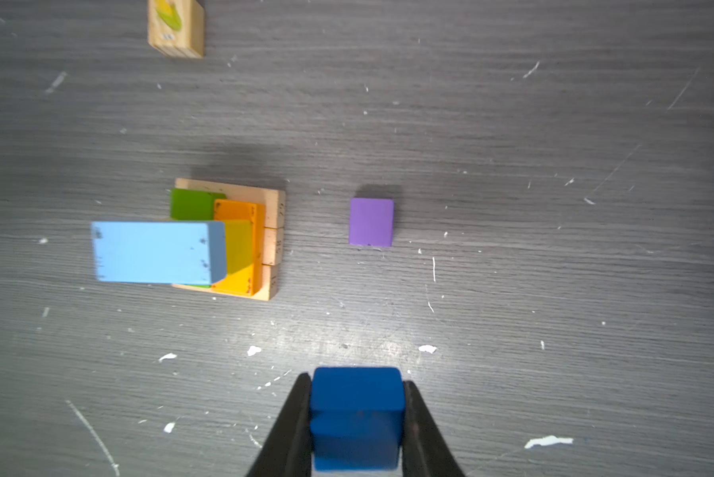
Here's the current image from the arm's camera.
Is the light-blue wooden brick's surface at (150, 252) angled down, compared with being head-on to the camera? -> Yes.
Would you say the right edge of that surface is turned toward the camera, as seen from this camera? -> Yes.
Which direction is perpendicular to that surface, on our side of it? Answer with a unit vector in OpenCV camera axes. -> [-0.12, 0.11, -0.99]
